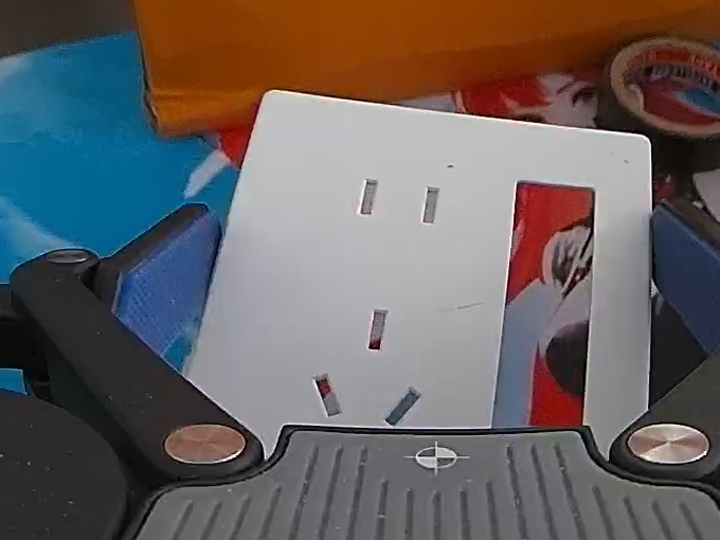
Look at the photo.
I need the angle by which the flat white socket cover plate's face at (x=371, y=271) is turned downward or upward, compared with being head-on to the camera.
up by 29 degrees
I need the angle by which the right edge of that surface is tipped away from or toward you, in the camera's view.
toward by 7 degrees
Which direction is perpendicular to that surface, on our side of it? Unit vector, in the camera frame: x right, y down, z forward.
x=-0.12, y=-0.49, z=-0.87
